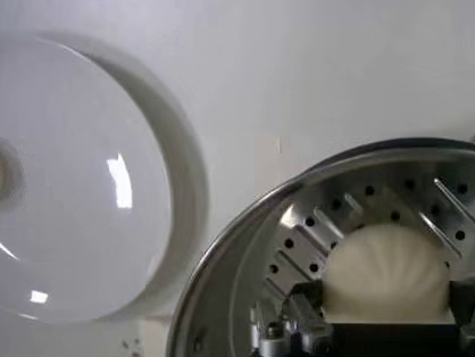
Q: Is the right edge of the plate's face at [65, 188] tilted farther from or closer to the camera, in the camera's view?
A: Closer
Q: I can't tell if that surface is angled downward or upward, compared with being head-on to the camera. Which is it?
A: Down
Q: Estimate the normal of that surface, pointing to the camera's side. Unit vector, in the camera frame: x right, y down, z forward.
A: [-0.43, 0.15, -0.89]
